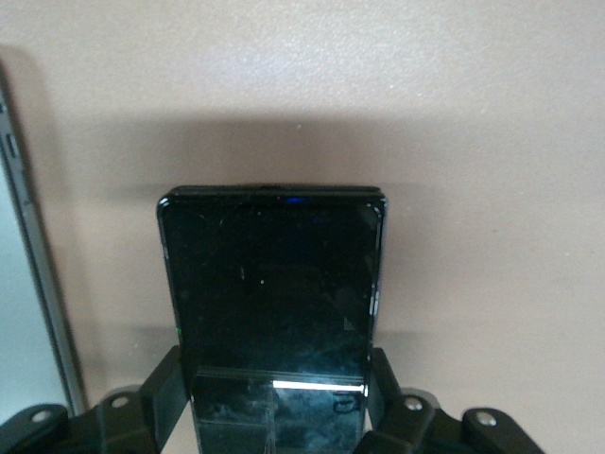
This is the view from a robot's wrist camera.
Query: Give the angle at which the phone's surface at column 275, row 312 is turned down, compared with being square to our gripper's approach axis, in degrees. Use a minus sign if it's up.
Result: 14
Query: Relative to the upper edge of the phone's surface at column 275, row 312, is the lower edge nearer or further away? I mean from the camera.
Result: Further away
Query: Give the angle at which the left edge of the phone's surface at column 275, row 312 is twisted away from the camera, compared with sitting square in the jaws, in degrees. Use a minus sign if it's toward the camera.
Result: 3
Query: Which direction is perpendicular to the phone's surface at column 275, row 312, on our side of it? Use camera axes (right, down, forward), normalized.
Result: x=-0.04, y=0.35, z=-0.94
